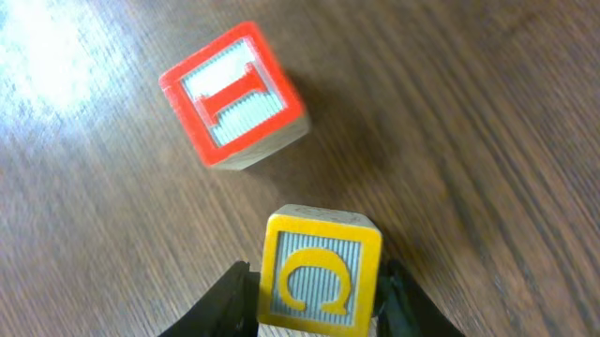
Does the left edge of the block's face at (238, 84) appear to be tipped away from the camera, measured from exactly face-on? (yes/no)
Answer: yes
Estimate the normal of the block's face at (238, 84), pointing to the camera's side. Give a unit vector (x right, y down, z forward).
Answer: x=-0.08, y=-0.04, z=-1.00
